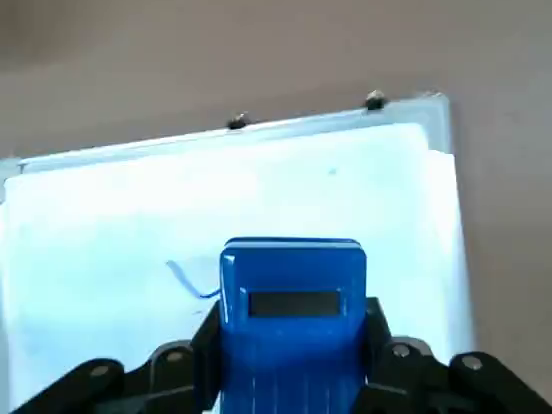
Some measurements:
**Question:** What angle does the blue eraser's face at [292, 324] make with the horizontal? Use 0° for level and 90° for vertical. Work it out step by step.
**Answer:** Normal (right, down, forward): [-0.05, 0.01, -1.00]
Up: [-0.30, 0.00, -0.95]
Result: 15 degrees.

